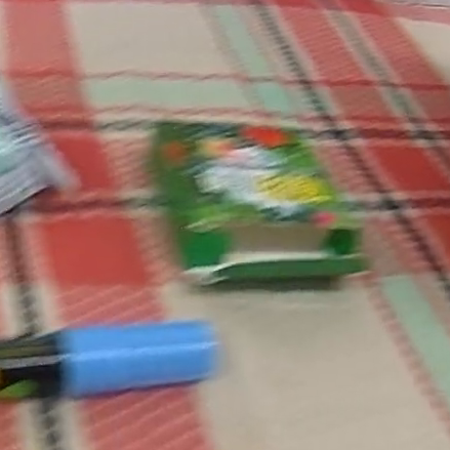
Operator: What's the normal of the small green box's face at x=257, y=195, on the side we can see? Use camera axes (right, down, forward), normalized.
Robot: (0.24, -0.76, -0.61)
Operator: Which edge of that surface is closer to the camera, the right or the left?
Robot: left
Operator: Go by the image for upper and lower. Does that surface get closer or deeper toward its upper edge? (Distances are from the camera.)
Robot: deeper
